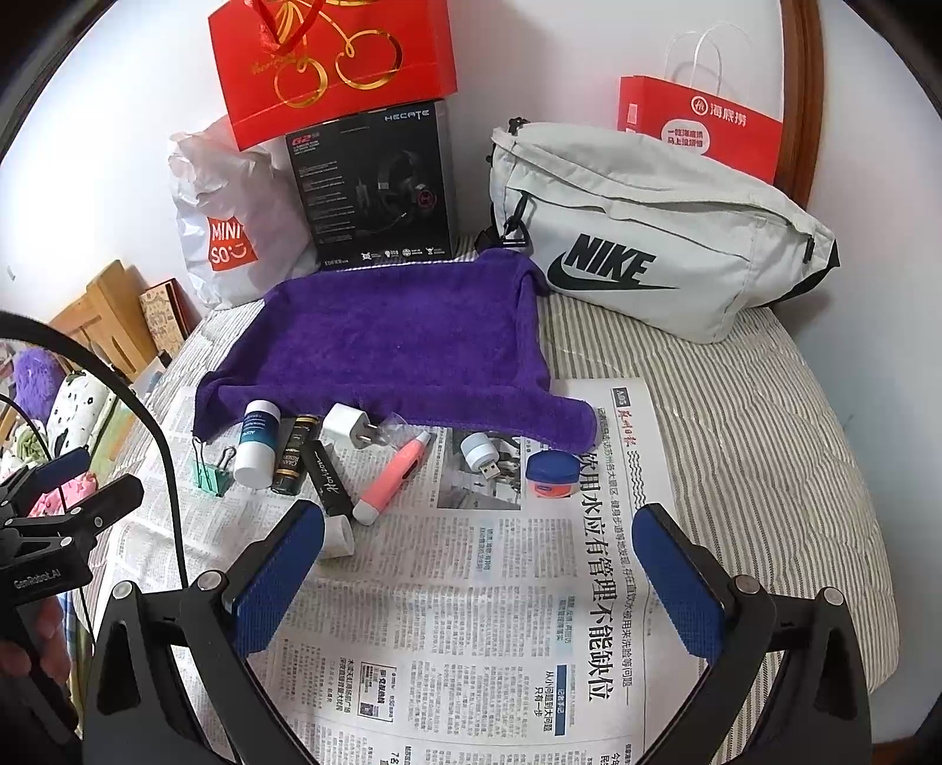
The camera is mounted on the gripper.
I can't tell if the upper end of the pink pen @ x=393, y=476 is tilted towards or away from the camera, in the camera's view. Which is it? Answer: away
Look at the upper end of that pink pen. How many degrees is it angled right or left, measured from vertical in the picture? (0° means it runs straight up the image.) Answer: right by 37°
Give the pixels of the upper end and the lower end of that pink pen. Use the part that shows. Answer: x=428, y=430 and x=359, y=522
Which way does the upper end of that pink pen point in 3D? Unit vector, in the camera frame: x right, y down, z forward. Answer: x=0.51, y=-0.66, z=0.55
